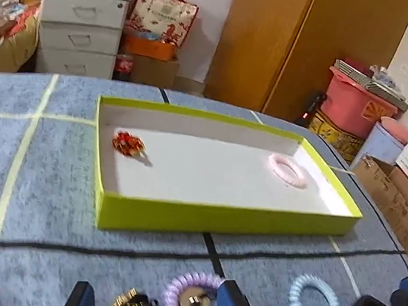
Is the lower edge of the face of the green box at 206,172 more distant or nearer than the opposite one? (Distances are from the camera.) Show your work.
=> Normal (right, down, forward): [0.35, -0.79, -0.51]
Result: Nearer
